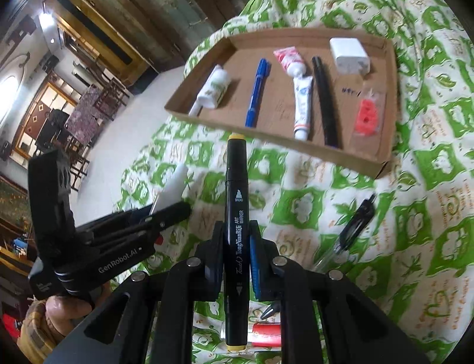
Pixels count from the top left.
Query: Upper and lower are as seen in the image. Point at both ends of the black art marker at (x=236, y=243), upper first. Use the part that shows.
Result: (x=235, y=134) and (x=237, y=350)
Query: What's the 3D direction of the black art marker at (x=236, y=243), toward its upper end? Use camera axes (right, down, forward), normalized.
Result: (-0.01, -0.92, 0.40)
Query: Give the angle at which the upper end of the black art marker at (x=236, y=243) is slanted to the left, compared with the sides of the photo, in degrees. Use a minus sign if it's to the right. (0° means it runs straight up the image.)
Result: 0
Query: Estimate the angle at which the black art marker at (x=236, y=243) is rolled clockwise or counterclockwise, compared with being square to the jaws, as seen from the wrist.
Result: 1° CCW
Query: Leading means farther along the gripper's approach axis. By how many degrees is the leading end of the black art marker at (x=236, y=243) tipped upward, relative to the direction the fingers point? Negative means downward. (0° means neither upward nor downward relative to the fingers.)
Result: 50
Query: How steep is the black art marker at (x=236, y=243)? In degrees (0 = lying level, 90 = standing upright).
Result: 2°
